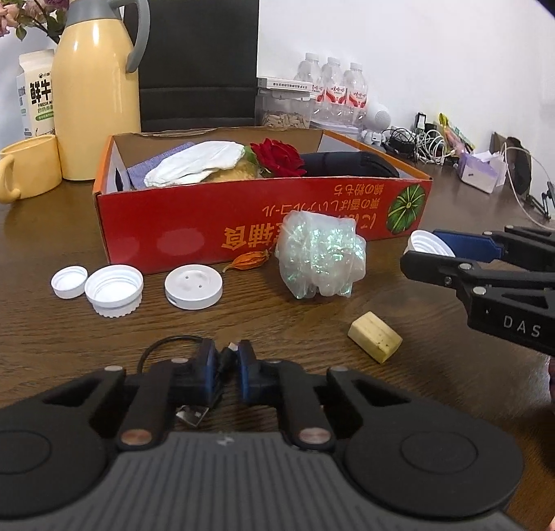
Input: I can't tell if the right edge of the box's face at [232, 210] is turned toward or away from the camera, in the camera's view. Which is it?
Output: away
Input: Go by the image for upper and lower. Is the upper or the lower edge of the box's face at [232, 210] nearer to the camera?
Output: upper
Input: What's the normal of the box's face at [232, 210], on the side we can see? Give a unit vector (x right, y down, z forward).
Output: [0.41, 0.60, -0.68]
